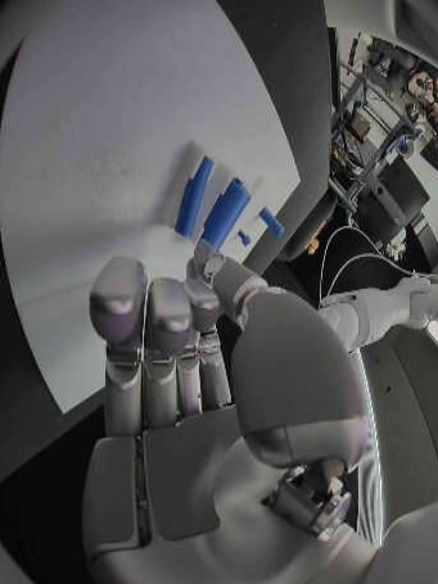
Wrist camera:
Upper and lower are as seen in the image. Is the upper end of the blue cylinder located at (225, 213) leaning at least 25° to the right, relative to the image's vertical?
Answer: yep
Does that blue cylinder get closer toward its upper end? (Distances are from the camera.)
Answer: yep
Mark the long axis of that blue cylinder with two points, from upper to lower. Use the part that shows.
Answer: (244, 185) and (207, 242)
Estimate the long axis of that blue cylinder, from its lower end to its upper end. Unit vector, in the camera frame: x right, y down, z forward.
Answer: [0.58, -0.61, -0.54]
